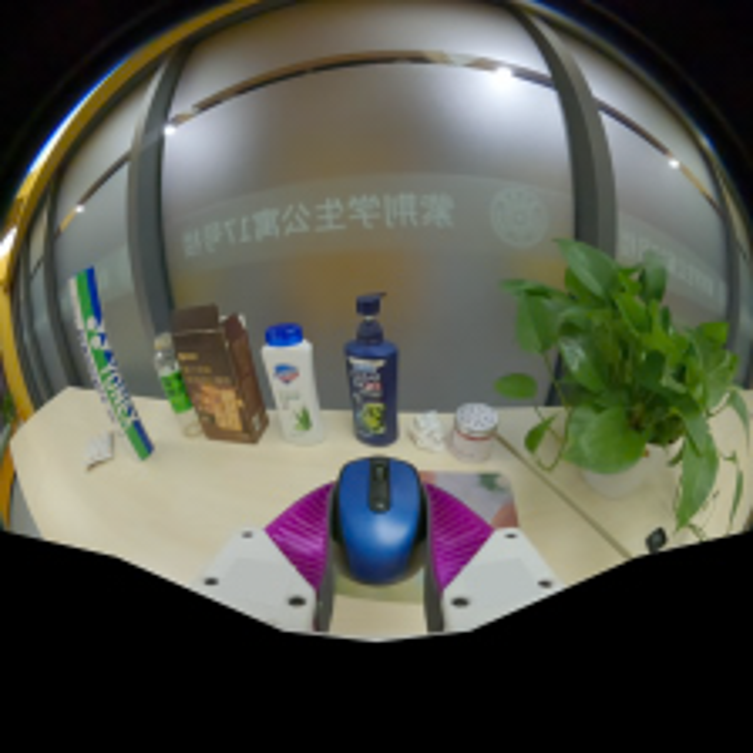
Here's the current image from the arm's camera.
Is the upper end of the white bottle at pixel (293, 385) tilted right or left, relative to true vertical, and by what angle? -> 0 deg
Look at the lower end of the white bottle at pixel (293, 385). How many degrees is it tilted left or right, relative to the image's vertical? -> right by 11 deg
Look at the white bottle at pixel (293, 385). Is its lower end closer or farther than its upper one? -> farther
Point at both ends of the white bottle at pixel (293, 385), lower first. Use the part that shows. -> (306, 444) and (282, 325)
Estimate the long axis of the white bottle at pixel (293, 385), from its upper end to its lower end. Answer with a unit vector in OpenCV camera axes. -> [0.05, 0.89, 0.46]
